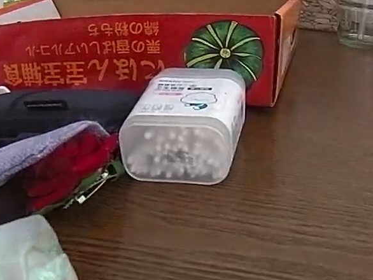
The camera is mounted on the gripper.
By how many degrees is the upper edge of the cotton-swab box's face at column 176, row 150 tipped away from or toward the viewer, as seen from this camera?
toward the viewer by 26°
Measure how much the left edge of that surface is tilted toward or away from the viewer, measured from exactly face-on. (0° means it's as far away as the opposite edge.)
away from the viewer by 13°
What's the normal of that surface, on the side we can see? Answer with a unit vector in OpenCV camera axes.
x=-0.19, y=0.41, z=-0.89
